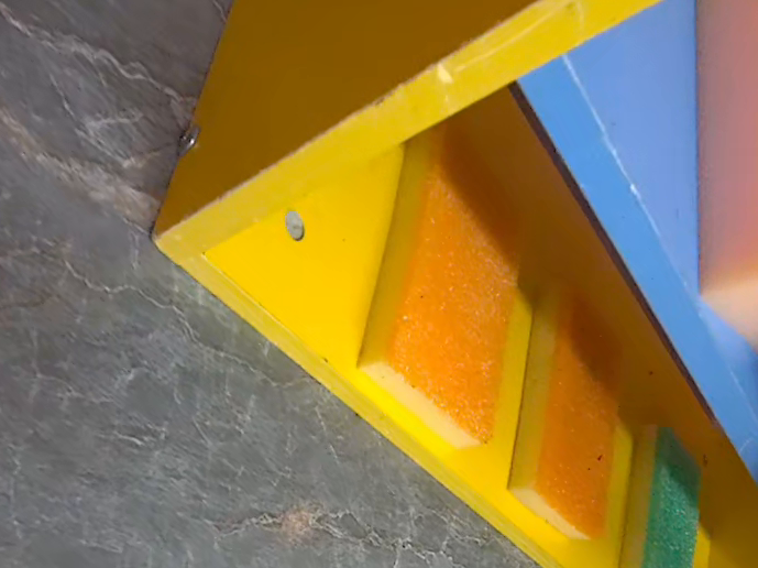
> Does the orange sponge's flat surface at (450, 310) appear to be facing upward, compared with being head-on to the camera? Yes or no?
Yes.
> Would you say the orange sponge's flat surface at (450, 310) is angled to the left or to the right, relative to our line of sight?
Right.
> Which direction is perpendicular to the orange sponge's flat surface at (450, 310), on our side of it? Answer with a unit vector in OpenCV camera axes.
(0.71, -0.26, -0.65)
